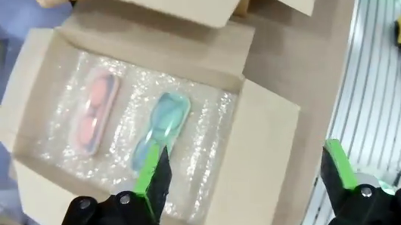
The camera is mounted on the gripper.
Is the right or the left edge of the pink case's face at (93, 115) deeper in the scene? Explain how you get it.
Normal (right, down, forward): x=-0.10, y=-0.16, z=-0.98
Result: left
